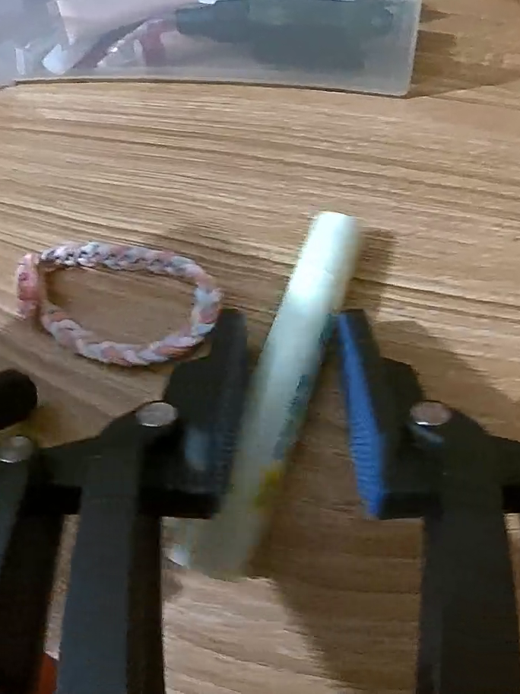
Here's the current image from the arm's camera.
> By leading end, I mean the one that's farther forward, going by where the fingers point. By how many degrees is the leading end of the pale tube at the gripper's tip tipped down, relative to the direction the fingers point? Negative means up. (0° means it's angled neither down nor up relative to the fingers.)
-39
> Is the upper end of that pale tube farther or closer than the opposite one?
Farther
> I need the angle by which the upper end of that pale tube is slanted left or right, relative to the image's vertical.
Right by 18°
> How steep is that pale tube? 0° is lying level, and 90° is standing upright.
4°
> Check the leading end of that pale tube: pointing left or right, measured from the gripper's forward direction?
Right
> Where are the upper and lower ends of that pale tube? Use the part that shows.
(x=336, y=212) and (x=217, y=578)
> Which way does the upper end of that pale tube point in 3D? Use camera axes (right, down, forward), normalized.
x=0.31, y=-0.90, z=0.31
